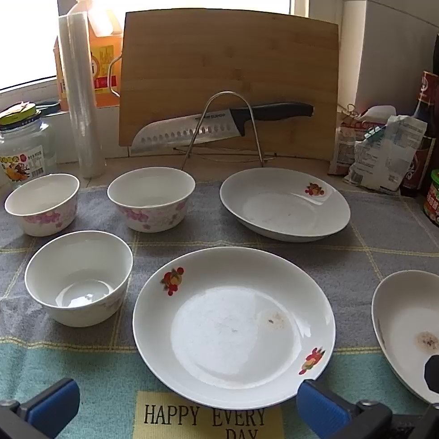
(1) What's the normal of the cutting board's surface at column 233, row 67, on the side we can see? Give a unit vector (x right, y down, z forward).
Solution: x=-0.03, y=0.21, z=-0.98
